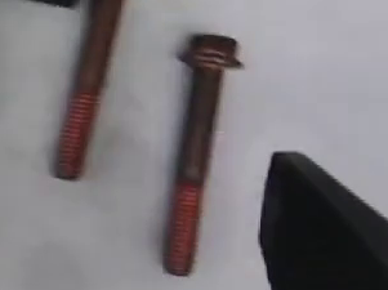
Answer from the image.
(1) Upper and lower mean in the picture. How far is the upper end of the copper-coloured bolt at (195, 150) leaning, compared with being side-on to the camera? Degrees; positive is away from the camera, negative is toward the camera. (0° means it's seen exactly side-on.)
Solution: 1
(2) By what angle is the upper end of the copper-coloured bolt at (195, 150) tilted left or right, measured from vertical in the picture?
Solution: Right by 9°.
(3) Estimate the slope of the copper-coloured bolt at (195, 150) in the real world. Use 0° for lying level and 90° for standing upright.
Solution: 1°.
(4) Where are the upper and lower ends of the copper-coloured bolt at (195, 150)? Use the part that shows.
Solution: (214, 34) and (176, 275)
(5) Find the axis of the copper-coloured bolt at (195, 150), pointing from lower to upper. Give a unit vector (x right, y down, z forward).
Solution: [0.17, -0.98, 0.02]
